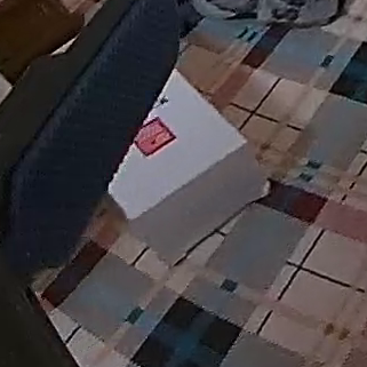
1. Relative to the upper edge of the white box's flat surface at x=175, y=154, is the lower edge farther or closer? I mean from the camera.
closer
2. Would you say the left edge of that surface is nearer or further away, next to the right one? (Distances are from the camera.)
further away
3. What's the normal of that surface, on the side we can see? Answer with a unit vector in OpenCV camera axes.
(-0.30, -0.54, -0.78)
